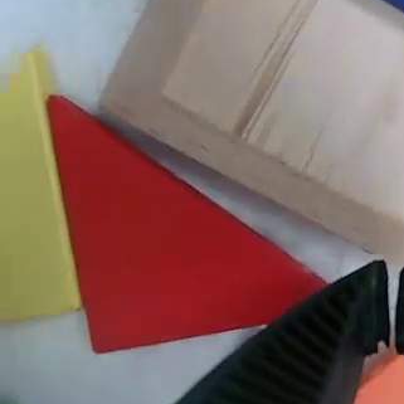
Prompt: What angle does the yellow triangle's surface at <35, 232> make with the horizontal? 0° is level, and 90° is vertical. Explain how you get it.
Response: Normal (right, down, forward): (-0.30, 0.00, -0.95)
Up: (-0.31, 0.06, -0.95)
Result: 3°.

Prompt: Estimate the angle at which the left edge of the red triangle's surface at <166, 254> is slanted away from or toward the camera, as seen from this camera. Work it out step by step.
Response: Normal (right, down, forward): (-0.30, 0.04, -0.95)
Result: 21° away.

